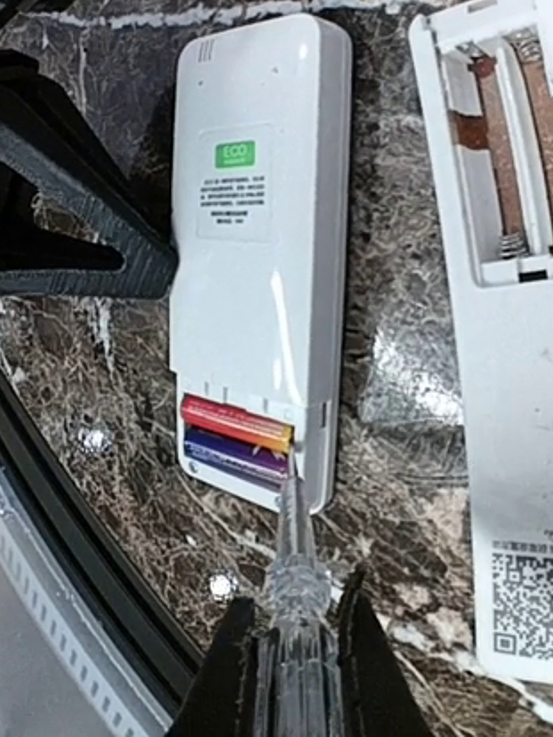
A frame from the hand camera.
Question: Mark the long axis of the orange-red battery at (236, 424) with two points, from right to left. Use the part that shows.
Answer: (292, 441) and (180, 407)

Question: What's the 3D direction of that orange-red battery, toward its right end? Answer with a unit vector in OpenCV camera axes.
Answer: [0.77, 0.16, -0.62]

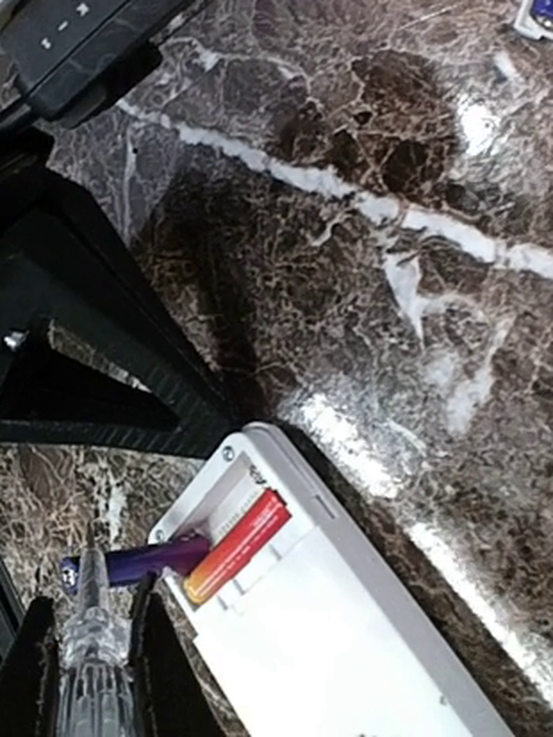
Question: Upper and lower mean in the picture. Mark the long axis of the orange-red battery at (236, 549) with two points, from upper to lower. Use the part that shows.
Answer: (282, 498) and (188, 597)

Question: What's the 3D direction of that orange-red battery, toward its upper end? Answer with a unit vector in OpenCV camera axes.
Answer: [0.56, -0.76, -0.33]

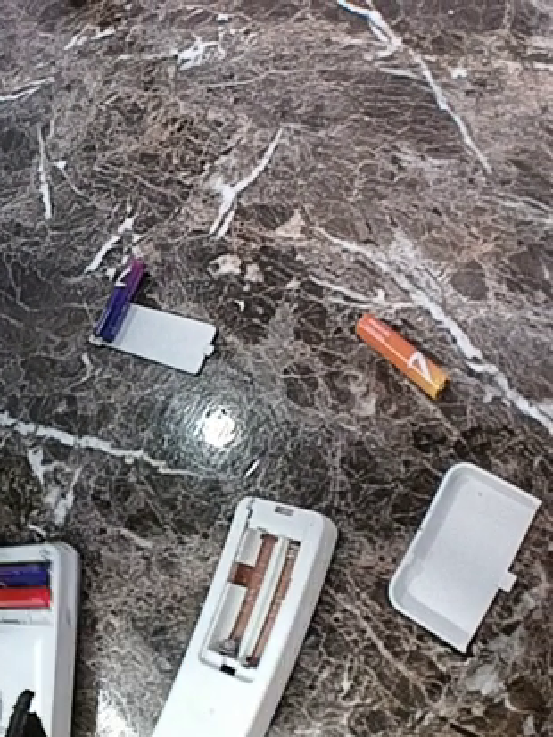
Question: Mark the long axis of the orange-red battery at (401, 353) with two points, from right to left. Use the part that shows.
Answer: (442, 388) and (359, 320)

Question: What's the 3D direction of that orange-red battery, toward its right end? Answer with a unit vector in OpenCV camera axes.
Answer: [0.69, 0.57, -0.45]

